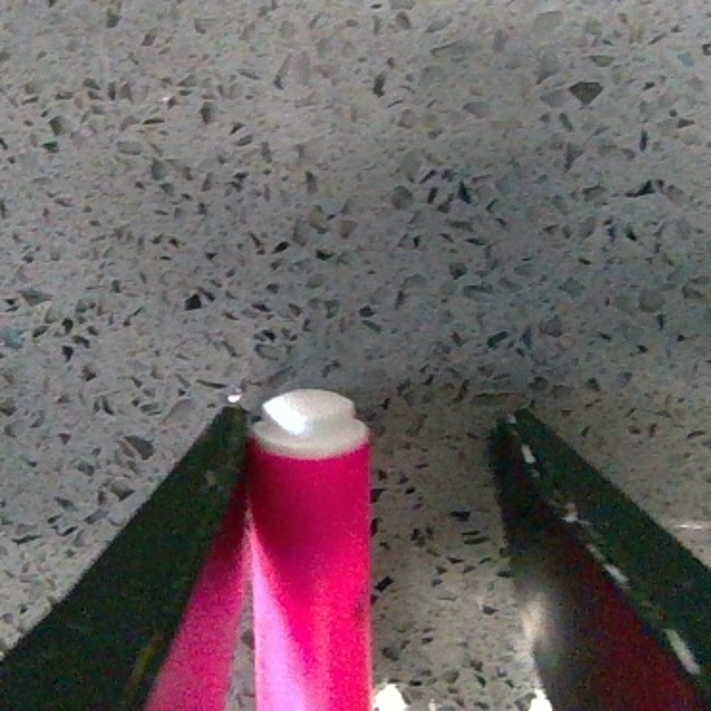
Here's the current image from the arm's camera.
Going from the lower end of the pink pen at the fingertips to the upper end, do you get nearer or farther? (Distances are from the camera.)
nearer
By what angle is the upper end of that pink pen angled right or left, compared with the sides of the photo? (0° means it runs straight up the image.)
right by 1°
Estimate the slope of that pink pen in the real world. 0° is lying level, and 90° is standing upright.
3°
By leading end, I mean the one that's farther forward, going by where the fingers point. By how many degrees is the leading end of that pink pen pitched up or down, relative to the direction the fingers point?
up by 68°
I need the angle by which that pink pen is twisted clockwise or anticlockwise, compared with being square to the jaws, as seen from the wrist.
0°
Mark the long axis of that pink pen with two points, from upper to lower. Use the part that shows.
(311, 391) and (305, 710)
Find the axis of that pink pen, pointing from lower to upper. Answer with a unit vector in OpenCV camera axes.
x=0.03, y=-0.97, z=-0.25
